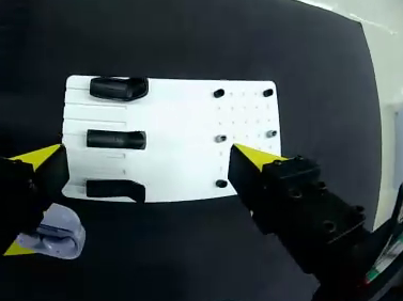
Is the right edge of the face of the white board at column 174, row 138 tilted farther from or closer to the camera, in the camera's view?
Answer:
Farther from the camera
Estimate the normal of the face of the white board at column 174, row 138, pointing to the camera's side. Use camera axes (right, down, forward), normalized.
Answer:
[0.31, 0.02, -0.95]
